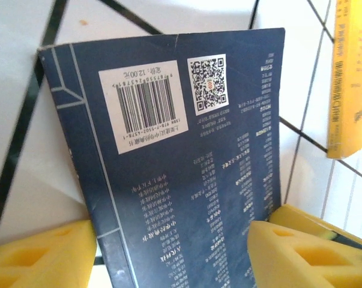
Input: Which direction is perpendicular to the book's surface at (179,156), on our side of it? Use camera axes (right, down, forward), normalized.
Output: [0.65, 0.11, -0.75]
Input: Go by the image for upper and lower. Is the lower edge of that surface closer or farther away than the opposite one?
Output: farther away
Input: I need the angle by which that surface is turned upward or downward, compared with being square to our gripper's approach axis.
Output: upward by 18°
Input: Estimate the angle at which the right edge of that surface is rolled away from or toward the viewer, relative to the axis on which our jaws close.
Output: away from the viewer by 38°
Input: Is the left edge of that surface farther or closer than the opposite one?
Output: closer
